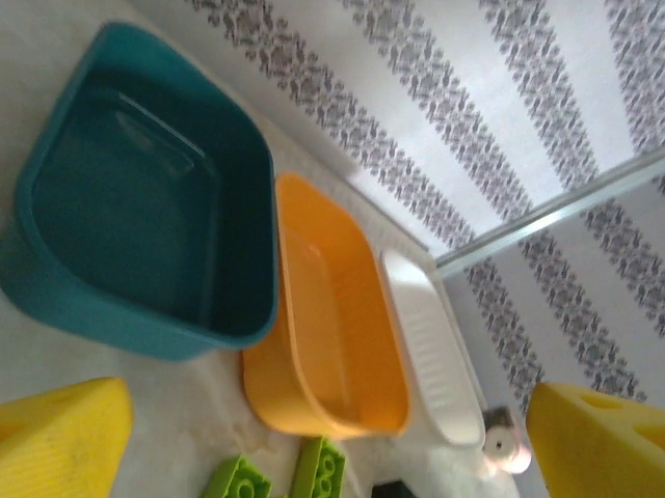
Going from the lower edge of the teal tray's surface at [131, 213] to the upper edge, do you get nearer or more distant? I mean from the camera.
more distant
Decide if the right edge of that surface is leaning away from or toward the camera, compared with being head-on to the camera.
away
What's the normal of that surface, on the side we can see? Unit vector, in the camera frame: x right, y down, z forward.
[0.77, -0.45, -0.44]
